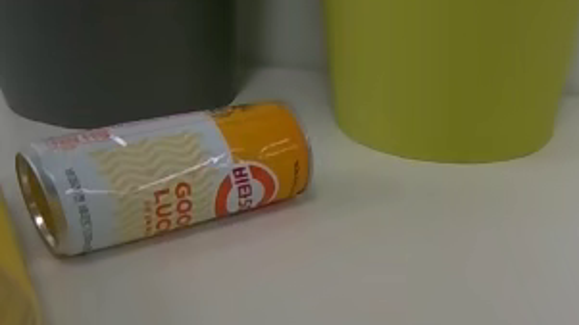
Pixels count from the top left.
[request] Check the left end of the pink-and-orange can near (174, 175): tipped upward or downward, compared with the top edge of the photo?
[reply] Downward.
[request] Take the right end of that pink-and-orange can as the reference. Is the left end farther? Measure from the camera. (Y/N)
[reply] N
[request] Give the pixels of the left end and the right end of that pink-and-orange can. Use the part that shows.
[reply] (27, 210) and (308, 143)
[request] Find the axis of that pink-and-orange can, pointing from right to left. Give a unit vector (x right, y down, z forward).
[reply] (-0.87, 0.23, -0.44)
